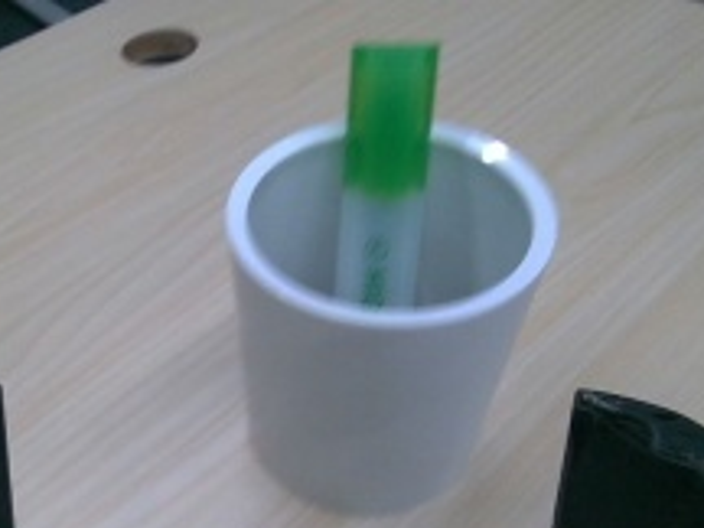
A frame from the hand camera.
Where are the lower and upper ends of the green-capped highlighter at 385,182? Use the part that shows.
373,308 and 397,43

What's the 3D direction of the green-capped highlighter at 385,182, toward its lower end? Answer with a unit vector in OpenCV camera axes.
x=-0.04, y=0.81, z=0.59

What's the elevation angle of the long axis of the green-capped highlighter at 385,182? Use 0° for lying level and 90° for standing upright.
85°

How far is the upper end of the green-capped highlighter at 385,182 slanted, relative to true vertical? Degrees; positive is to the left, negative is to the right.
1

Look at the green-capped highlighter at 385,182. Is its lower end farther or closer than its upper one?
farther

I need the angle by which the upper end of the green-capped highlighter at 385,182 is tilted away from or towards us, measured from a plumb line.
away from us by 5°

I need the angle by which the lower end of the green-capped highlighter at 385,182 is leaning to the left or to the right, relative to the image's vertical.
to the left by 5°

